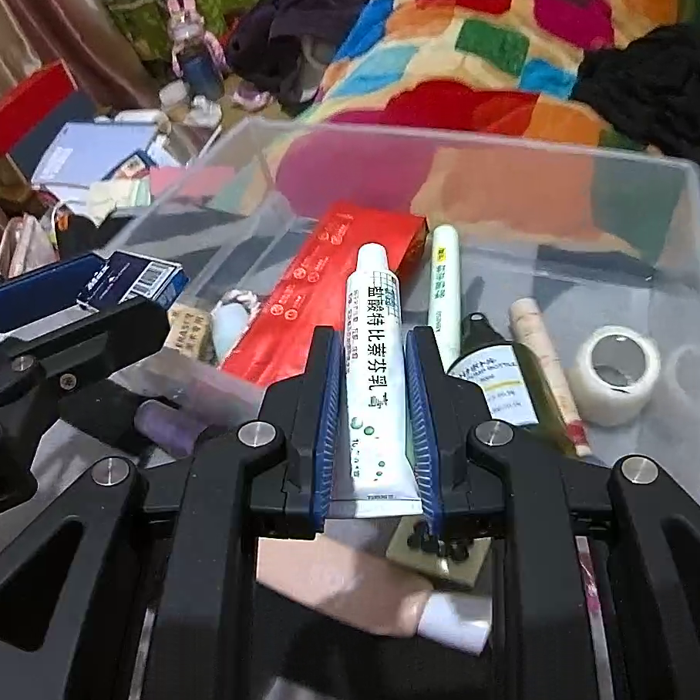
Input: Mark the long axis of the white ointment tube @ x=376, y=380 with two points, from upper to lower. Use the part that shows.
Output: x=369, y=243 and x=382, y=516
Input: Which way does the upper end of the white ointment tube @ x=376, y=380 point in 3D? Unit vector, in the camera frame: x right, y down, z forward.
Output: [0.00, -0.77, 0.64]
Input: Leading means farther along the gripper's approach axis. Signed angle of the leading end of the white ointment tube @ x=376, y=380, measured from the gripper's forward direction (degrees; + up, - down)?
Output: 20
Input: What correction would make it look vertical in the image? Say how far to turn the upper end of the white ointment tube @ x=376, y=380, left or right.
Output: Turn it right by 3 degrees.
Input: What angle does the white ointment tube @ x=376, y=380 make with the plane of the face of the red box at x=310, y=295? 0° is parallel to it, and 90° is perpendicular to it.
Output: 8 degrees.
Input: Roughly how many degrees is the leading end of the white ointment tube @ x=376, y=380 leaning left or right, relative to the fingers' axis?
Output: Left by 1 degree.
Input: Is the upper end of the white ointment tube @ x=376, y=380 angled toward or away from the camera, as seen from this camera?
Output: Away from the camera.
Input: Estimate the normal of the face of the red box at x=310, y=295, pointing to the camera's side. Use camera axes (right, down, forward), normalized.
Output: [-0.15, -0.52, -0.84]
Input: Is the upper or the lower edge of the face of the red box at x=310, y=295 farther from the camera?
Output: The upper edge.
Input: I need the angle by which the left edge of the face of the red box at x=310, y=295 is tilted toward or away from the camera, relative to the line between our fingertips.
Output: Away from the camera by 8 degrees.
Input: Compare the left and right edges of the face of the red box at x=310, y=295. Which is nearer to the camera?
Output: The right edge.
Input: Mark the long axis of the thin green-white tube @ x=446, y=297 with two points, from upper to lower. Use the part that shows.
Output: x=444, y=225 and x=446, y=369
